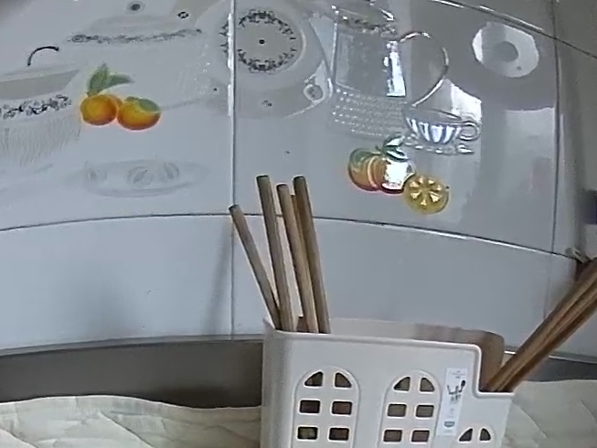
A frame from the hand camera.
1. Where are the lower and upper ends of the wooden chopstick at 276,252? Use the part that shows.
287,329 and 264,175
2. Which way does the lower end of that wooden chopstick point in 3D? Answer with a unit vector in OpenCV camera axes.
x=0.11, y=0.96, z=0.25
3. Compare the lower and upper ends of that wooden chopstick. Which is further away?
The lower end
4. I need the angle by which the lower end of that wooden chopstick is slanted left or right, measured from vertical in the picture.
Right by 8°
